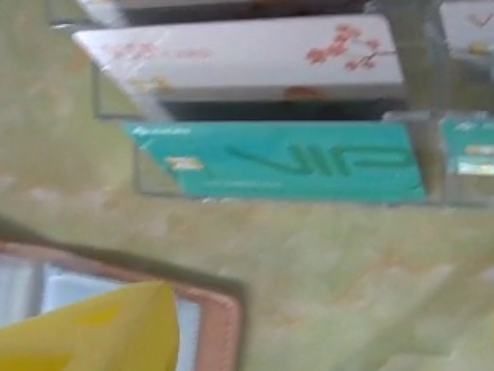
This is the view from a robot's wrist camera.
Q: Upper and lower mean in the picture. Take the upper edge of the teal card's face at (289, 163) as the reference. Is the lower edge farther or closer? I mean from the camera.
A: farther
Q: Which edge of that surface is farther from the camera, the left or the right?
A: the left edge
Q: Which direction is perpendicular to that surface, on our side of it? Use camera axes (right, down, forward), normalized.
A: (-0.19, 0.91, -0.37)
